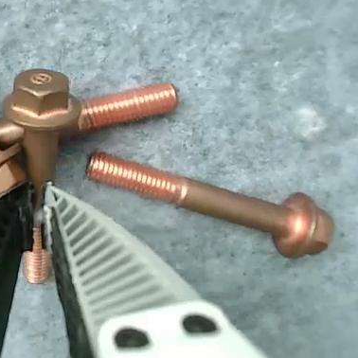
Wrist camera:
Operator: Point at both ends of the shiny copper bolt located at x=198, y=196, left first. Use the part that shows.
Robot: x=88, y=161 and x=331, y=238
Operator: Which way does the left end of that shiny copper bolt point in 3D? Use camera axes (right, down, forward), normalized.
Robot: (-0.91, -0.29, -0.29)
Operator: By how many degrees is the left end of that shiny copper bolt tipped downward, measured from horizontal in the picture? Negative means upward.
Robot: -18
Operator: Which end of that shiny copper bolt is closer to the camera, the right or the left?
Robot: left
